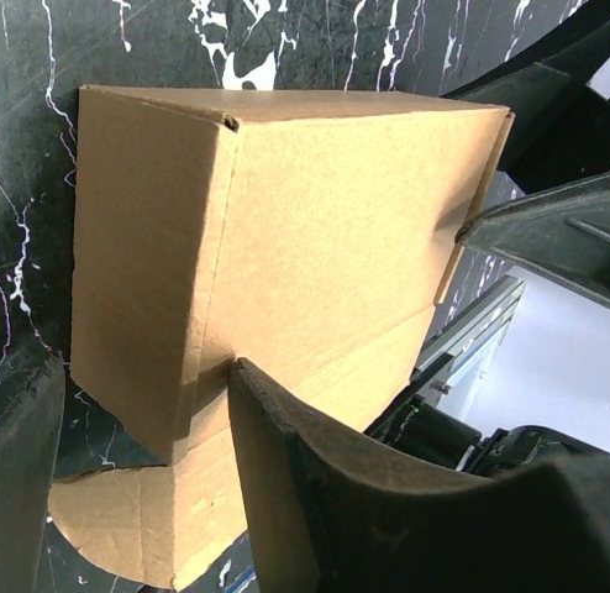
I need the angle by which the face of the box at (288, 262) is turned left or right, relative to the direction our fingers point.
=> right by 43 degrees
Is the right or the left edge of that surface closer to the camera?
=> the left edge
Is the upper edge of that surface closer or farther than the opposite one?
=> closer
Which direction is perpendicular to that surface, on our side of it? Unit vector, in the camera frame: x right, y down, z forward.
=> (0.81, 0.38, -0.44)
